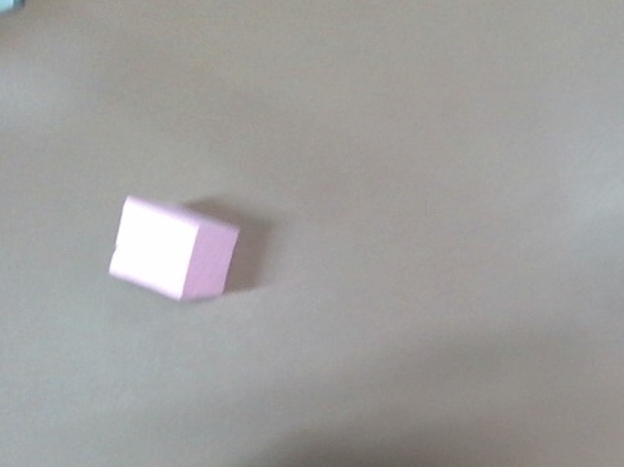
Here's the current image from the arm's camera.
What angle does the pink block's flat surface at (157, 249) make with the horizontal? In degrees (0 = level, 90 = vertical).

2°

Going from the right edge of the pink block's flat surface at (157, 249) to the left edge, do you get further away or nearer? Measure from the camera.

Further away

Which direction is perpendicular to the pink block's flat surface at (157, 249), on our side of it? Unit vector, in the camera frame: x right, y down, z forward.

x=-0.35, y=-0.04, z=-0.93

